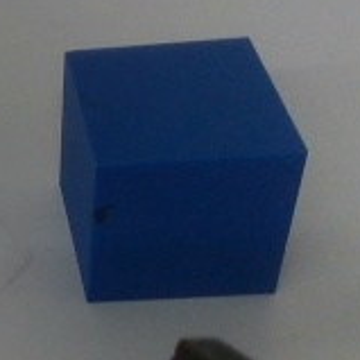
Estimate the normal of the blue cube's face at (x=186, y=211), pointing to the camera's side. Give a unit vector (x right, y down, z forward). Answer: [0.20, 0.66, -0.72]
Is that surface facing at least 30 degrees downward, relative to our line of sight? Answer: Yep.
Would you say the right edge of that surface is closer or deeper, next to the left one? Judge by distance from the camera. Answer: Deeper.
